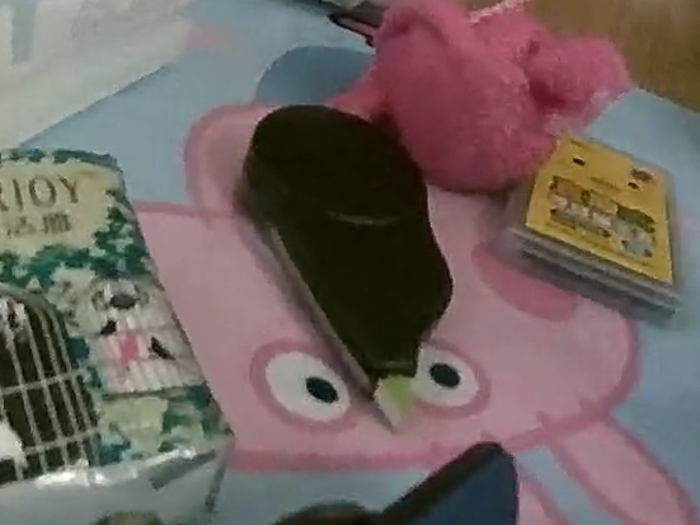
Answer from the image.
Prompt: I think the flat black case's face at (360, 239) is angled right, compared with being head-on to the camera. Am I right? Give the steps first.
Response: Normal (right, down, forward): [0.29, -0.68, -0.68]
Result: yep

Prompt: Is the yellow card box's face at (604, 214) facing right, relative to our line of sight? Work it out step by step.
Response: Normal (right, down, forward): [0.28, -0.78, -0.57]
Result: yep

